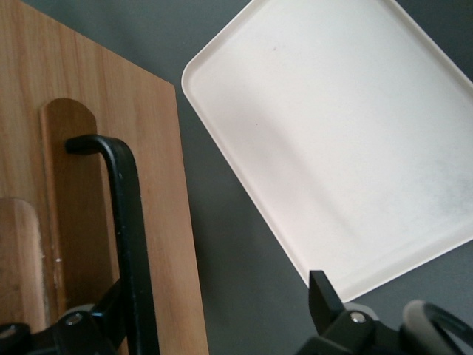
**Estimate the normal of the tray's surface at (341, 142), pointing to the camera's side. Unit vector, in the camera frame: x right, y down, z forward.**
[-0.38, 0.01, -0.92]

